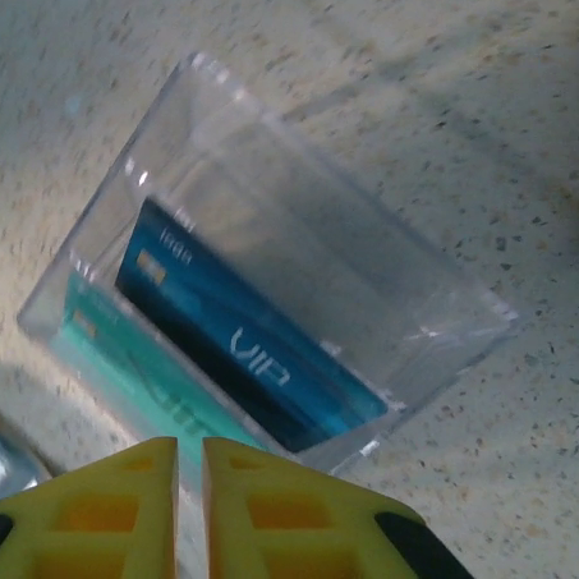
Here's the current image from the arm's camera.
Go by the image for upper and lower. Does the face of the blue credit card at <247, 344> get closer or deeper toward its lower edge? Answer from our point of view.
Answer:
deeper
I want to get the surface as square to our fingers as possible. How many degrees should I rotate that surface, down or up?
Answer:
turn it up by 6 deg
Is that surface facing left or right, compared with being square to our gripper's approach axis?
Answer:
left
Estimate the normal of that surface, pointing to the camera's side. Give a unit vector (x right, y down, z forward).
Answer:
[-0.40, 0.47, -0.79]
